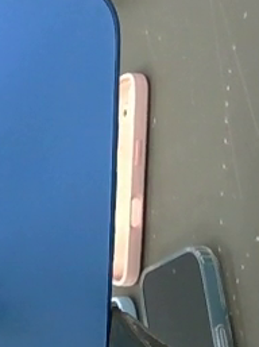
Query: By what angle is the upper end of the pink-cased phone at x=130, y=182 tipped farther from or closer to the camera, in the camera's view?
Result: farther from the camera by 7 deg
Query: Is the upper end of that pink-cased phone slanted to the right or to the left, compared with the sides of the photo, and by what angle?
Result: to the right by 2 deg
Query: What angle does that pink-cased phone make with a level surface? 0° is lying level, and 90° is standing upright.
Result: 2 deg
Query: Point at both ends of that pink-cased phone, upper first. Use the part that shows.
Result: x=134, y=73 and x=127, y=286
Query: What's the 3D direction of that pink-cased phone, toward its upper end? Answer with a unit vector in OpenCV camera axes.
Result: x=0.02, y=-0.99, z=0.13
